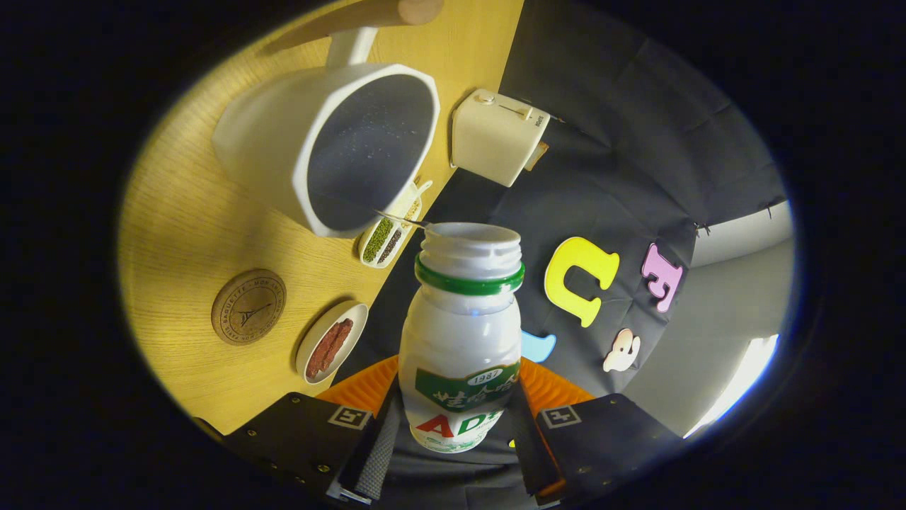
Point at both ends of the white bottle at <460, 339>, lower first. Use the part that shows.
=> <441, 452> and <477, 223>
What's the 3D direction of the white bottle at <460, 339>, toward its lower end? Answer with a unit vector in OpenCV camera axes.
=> x=-0.11, y=0.99, z=0.07
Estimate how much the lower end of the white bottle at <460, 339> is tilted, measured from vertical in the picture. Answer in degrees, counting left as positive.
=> 9
